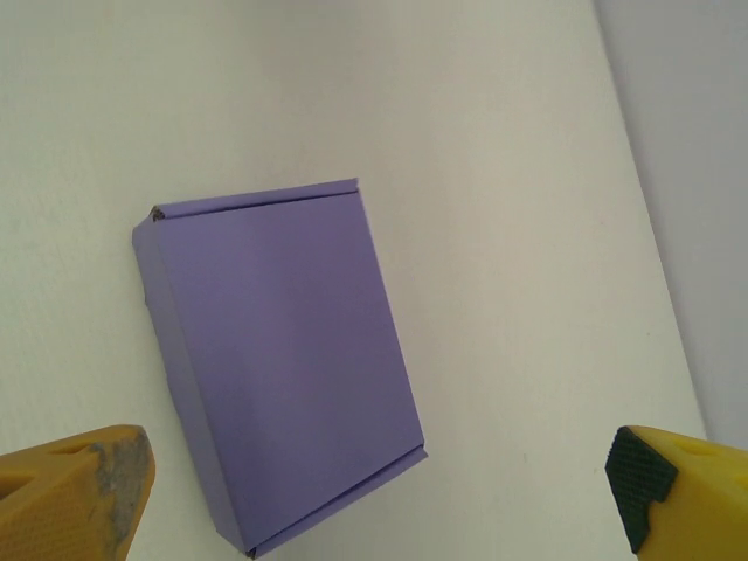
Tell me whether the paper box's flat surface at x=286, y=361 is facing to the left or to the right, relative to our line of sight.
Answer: Right
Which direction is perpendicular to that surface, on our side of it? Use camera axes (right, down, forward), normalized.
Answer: (0.56, -0.13, -0.82)
